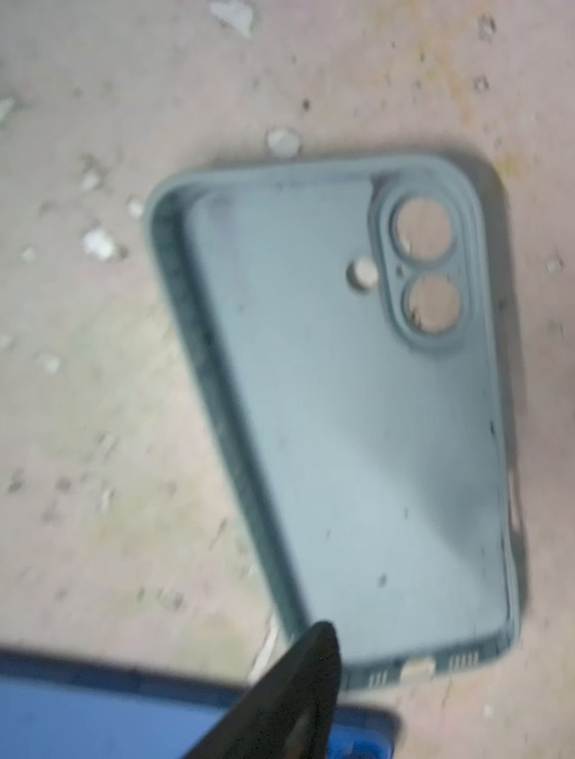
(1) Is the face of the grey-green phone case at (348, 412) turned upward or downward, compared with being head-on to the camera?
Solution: Down
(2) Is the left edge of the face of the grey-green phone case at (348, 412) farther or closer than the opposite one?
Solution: Farther
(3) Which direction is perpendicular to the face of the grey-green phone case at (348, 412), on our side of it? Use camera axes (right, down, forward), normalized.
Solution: (-0.27, 0.32, -0.91)
